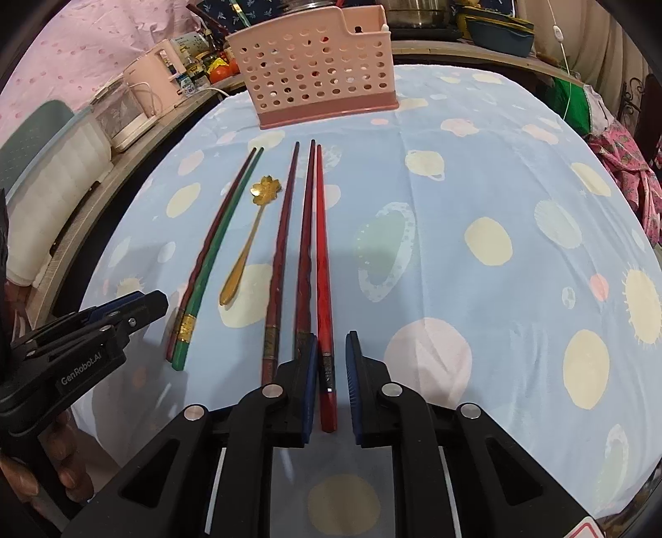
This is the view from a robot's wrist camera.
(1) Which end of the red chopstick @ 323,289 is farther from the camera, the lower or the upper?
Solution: the upper end
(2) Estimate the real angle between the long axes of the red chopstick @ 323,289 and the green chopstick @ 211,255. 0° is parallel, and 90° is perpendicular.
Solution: 8 degrees
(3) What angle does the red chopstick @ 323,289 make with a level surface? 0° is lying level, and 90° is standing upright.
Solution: 1 degree
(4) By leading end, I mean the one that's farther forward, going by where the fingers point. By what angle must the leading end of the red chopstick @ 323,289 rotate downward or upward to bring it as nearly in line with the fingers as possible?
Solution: turn it 43 degrees downward
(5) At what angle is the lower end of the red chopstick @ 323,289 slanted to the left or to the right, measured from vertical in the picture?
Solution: 2 degrees to the right
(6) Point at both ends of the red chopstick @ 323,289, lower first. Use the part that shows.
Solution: 330,432 and 318,145
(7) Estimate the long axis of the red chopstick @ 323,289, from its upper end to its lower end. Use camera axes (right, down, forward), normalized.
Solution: (0.05, 0.83, -0.56)
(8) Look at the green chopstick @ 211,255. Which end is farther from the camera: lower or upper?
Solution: the upper end
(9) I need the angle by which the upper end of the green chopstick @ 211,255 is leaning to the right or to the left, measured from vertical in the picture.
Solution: 21 degrees to the right
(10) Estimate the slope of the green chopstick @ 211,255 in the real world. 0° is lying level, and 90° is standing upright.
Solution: 1 degree
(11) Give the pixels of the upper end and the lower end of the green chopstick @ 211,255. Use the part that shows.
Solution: 262,147 and 176,370
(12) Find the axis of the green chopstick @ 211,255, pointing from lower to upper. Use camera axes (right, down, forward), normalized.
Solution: (0.09, -0.84, 0.53)
